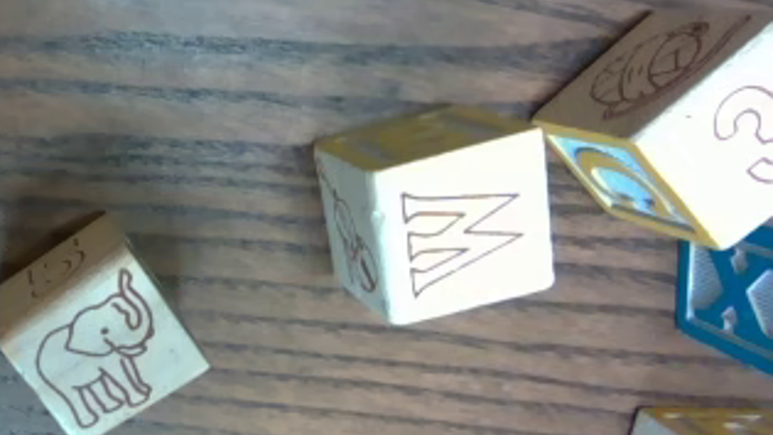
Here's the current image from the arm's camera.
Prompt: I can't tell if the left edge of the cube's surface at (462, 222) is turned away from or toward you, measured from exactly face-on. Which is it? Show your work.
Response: Normal (right, down, forward): [0.39, 0.26, -0.88]
Result: Toward.

